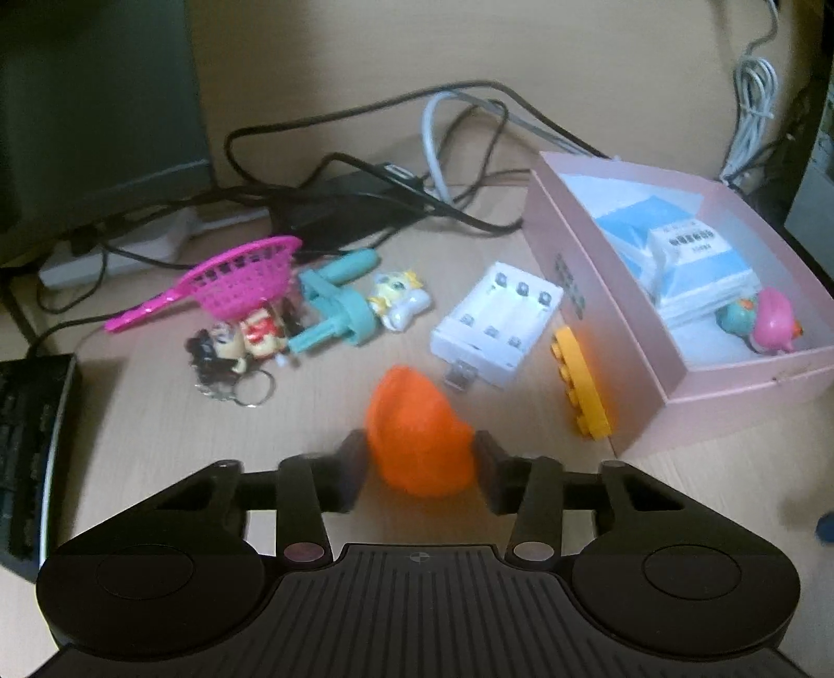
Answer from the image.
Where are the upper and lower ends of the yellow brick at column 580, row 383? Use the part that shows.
column 559, row 328 and column 599, row 439
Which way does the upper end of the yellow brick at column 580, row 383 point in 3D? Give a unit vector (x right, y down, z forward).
[-0.10, -0.79, 0.61]
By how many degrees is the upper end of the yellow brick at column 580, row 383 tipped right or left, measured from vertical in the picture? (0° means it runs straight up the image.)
Left by 19 degrees.
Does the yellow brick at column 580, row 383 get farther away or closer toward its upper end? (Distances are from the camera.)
Farther away.
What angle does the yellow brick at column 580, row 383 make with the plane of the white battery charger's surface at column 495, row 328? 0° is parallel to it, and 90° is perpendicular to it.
4 degrees.
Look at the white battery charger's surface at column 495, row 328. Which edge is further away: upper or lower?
The upper edge.
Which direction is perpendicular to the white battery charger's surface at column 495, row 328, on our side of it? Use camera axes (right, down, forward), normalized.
[0.04, -0.68, -0.74]
